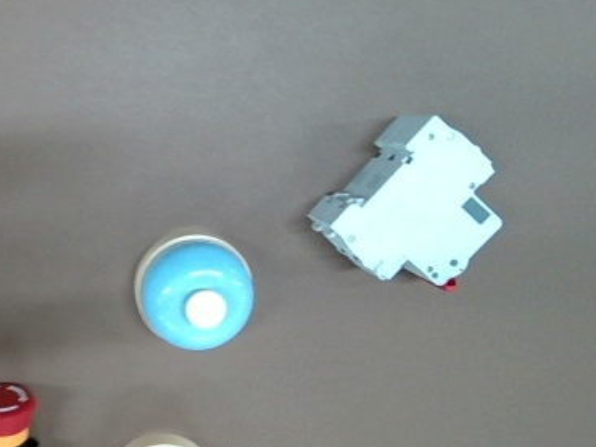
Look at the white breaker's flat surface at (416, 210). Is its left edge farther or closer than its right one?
Closer
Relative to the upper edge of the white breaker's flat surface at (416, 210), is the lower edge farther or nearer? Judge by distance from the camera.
Farther
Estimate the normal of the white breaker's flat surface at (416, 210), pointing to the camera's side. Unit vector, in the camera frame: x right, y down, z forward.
(0.31, 0.17, -0.93)
